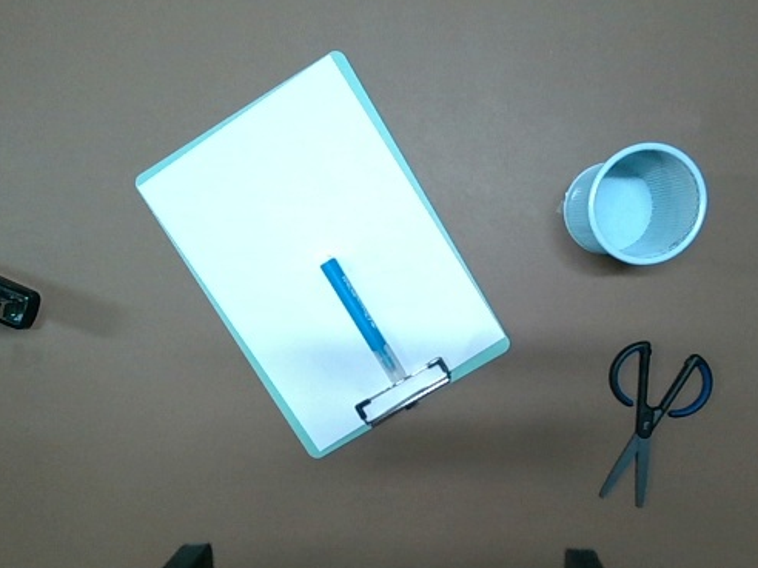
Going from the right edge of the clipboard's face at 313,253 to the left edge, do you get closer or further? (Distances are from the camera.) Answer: further
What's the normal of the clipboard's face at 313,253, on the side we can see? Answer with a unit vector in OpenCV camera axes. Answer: [-0.10, 0.06, -0.99]
